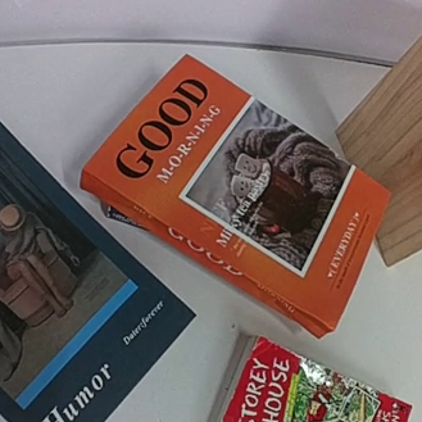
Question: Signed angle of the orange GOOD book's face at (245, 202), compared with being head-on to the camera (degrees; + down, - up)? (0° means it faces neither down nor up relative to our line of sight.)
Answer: -22

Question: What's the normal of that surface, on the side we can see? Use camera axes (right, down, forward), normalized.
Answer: (0.24, -0.34, -0.91)

